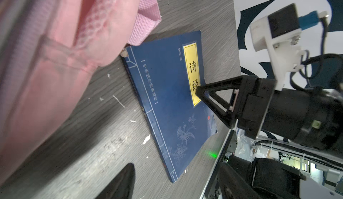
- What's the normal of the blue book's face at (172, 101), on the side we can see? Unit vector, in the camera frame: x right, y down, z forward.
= x=0.68, y=0.10, z=-0.73
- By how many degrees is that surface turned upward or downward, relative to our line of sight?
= 8 degrees downward
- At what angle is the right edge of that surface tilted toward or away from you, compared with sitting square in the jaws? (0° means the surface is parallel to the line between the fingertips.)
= 44 degrees away from me
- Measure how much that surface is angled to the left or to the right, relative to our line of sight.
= 44 degrees to the right
